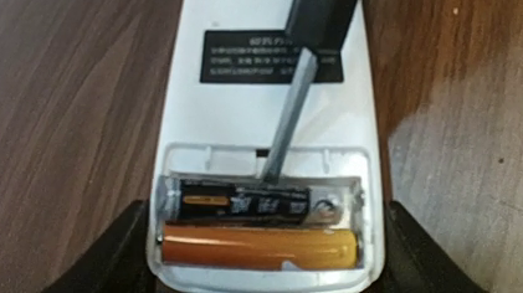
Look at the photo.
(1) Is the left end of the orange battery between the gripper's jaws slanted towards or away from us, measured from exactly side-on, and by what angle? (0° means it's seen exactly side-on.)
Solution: Towards by 3 degrees
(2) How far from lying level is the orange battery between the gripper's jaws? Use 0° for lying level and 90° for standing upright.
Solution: 26 degrees
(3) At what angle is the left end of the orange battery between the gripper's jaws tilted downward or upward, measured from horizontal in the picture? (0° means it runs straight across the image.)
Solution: Up by 2 degrees
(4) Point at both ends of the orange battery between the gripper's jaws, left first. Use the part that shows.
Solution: x=161, y=242 and x=357, y=248
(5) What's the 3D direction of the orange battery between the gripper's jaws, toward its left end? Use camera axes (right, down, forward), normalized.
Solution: [-1.00, -0.04, -0.05]
